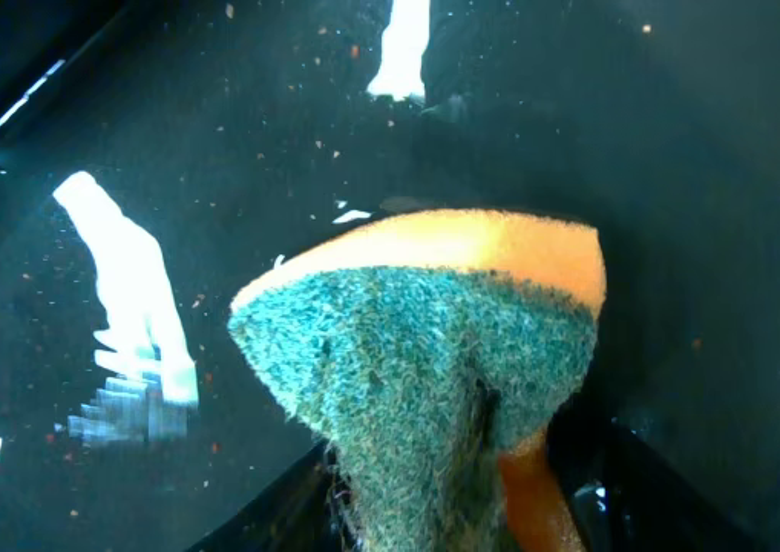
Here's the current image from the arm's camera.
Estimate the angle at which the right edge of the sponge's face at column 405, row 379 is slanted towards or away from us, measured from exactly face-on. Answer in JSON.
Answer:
{"direction": "towards", "degrees": 11}
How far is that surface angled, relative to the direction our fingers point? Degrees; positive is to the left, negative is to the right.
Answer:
2
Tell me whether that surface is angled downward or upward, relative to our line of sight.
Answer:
Down.
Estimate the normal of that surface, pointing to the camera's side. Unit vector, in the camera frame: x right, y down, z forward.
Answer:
x=-0.21, y=0.17, z=-0.96
